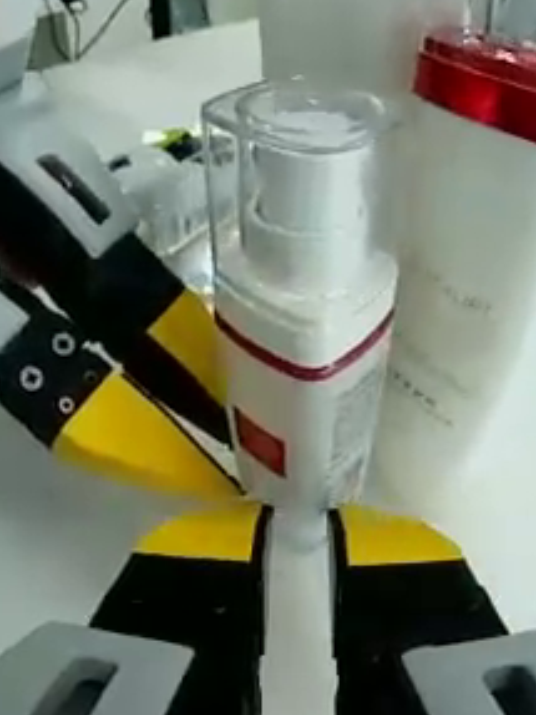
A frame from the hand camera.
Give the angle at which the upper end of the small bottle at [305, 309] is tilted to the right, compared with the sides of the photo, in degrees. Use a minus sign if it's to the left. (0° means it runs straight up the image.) 0
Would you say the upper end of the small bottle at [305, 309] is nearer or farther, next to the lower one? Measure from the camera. nearer
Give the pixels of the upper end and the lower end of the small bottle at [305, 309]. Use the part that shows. [304, 80] and [304, 536]
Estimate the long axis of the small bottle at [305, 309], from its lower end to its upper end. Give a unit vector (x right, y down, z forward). x=-0.04, y=-0.75, z=-0.66
